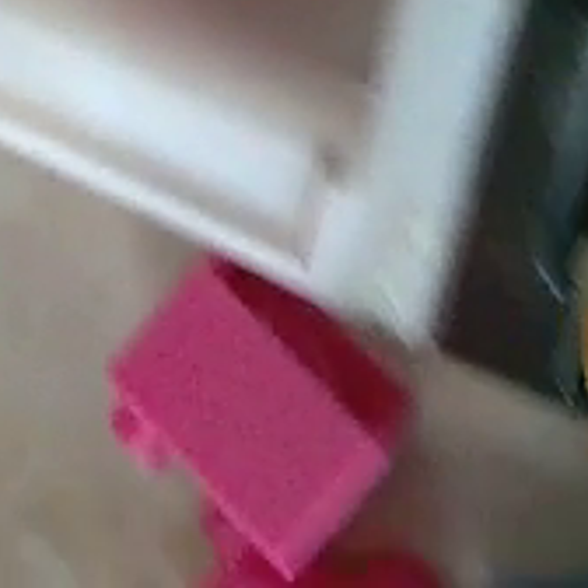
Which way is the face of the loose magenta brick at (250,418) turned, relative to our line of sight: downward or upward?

down

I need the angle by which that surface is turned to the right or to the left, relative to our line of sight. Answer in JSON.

{"direction": "left", "degrees": 14}

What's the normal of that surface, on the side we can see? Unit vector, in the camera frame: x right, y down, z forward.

(-0.21, 0.09, -0.97)

